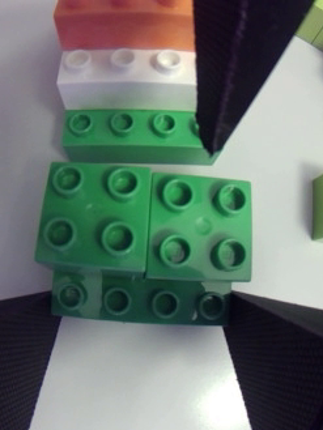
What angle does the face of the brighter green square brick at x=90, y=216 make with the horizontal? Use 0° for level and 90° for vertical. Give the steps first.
Normal (right, down, forward): (0.02, -0.30, -0.95)
Up: (0.09, -0.21, -0.97)
Result: 7°
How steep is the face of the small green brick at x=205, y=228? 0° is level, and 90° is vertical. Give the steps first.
Normal (right, down, forward): (0.06, -0.25, -0.97)
Up: (0.09, -0.21, -0.97)
Result: 3°
